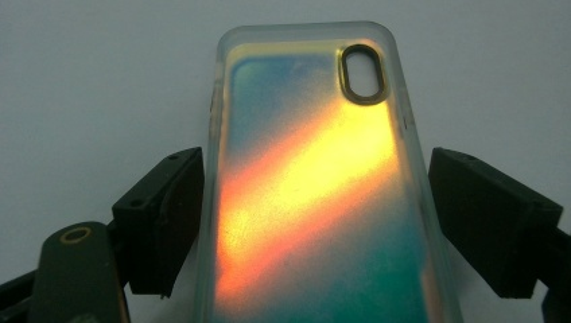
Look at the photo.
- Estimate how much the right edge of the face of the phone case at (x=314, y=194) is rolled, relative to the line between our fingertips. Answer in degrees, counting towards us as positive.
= 3
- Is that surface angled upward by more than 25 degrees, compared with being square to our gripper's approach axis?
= Yes
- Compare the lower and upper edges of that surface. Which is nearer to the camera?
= The lower edge
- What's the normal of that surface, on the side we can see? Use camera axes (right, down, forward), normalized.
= (-0.04, -0.38, -0.92)
